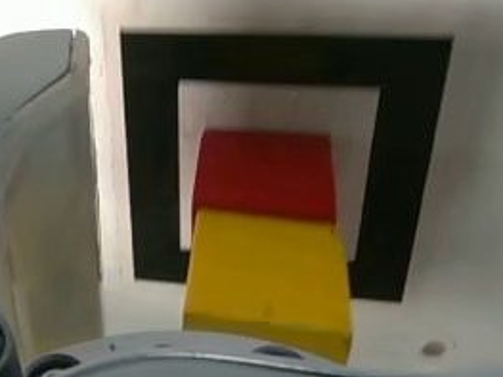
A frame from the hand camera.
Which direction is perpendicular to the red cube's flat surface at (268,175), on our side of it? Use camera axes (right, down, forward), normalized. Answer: [0.07, -0.79, -0.62]
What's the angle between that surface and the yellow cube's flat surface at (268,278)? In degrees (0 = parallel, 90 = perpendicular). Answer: 1 degree
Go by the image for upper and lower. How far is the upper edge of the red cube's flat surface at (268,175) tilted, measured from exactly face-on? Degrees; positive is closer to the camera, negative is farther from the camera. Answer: -53
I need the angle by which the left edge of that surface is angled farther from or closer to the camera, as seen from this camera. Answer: closer by 7 degrees
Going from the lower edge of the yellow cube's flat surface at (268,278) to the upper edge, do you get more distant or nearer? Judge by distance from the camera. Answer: more distant
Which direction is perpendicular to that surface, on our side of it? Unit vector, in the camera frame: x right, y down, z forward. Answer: [0.08, -0.79, -0.61]
